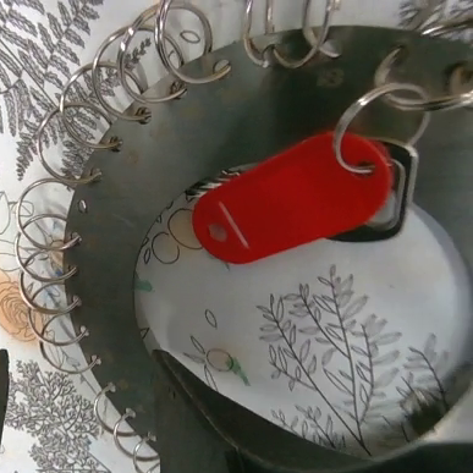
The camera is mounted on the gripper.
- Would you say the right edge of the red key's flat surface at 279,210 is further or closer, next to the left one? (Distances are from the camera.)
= Closer
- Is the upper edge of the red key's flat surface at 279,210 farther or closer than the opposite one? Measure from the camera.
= Closer
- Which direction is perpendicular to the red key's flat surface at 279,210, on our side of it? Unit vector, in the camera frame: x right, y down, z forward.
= [-0.40, 0.42, -0.81]
